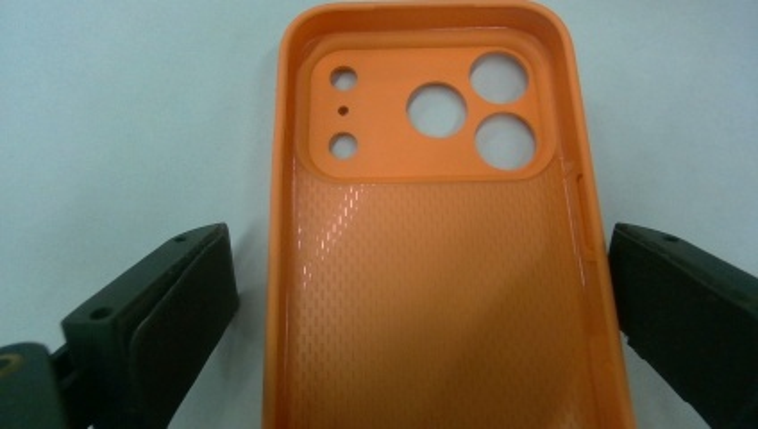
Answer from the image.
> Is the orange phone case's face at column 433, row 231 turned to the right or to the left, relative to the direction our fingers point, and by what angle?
0°
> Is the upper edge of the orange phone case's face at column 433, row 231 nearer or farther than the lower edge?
Farther
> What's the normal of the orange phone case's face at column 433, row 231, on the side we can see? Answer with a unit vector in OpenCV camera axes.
(-0.01, -0.22, -0.98)
